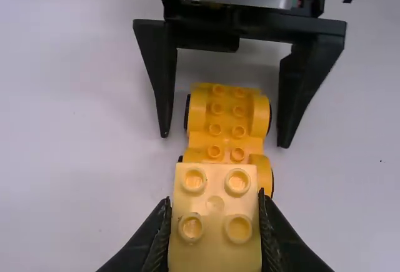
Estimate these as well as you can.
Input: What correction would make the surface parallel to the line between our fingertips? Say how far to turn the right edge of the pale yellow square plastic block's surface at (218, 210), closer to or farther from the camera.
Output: turn it farther from the camera by 2°
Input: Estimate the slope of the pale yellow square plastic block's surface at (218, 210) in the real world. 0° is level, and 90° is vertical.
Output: 6°
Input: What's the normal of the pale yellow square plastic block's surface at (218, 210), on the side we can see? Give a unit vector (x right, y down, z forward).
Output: x=-0.05, y=-0.38, z=-0.92
